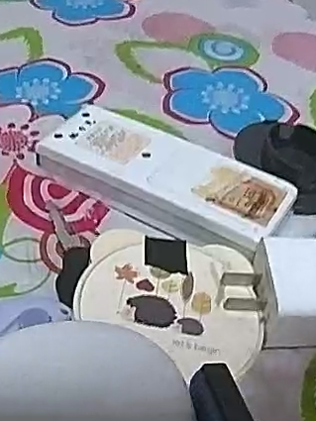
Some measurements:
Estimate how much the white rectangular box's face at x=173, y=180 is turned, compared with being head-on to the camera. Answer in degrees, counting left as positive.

-5

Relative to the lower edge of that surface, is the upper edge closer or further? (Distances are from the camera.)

further

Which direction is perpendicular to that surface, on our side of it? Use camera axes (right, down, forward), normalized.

(0.04, -0.73, -0.68)

